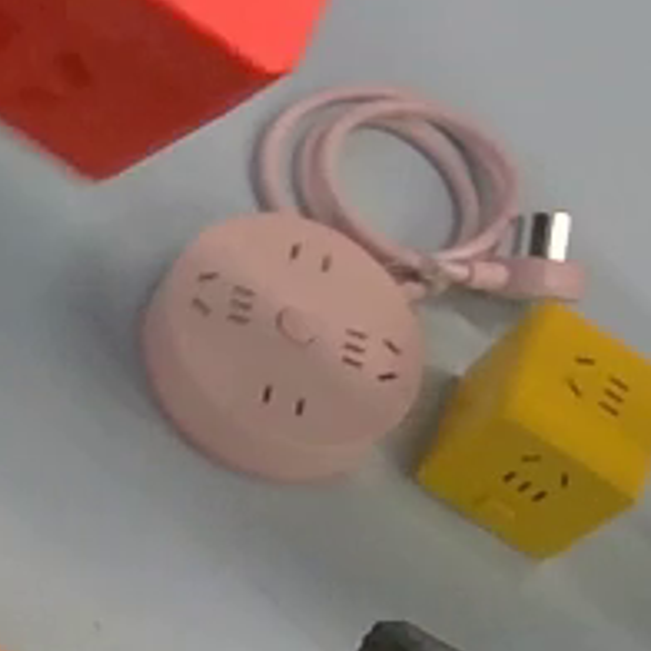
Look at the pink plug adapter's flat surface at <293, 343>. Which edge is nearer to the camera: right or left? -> Left
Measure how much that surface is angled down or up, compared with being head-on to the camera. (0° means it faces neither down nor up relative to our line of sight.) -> Up by 32 degrees
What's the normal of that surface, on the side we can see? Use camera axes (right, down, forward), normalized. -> [0.43, -0.49, -0.76]
